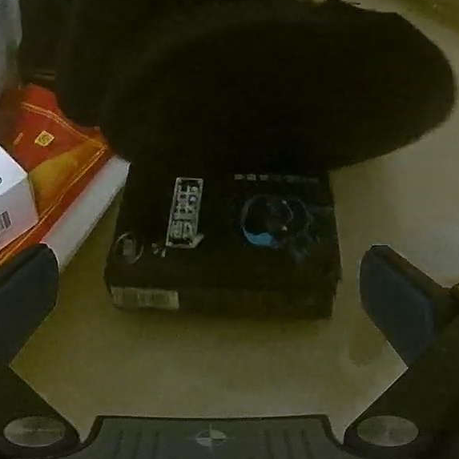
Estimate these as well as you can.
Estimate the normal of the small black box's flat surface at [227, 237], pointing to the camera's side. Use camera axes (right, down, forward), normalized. x=-0.02, y=-0.53, z=-0.85
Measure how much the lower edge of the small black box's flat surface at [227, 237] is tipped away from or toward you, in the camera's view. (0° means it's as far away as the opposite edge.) toward by 31°
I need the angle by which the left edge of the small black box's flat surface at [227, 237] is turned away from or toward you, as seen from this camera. away by 1°
